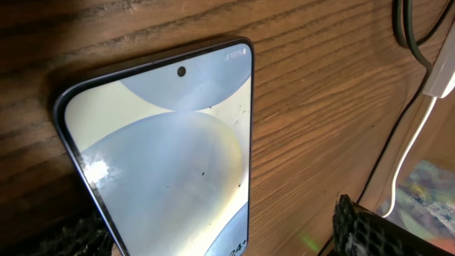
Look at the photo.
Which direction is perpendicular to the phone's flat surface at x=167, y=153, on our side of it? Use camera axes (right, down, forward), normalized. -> (0.61, 0.40, -0.68)
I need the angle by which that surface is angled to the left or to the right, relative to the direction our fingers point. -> 38° to the right
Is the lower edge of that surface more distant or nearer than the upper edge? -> More distant
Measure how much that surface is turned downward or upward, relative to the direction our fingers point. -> 4° downward
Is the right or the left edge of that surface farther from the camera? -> The right edge
